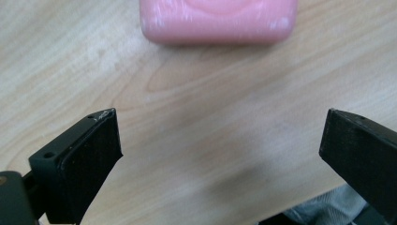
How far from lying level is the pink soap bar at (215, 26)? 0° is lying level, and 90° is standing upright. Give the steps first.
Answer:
Ends: left (141, 26); right (294, 26)
Axis, right to left (right, down, forward): (-1.00, -0.01, 0.02)
Up: (-0.03, 0.22, -0.97)
Result: 1 degree
